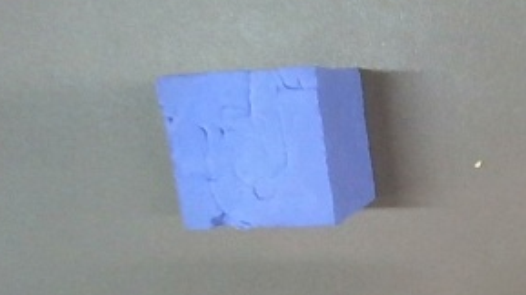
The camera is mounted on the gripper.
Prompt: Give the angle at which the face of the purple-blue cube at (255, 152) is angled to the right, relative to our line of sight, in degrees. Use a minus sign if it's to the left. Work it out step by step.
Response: Normal (right, down, forward): (-0.39, 0.12, -0.91)
Result: -23

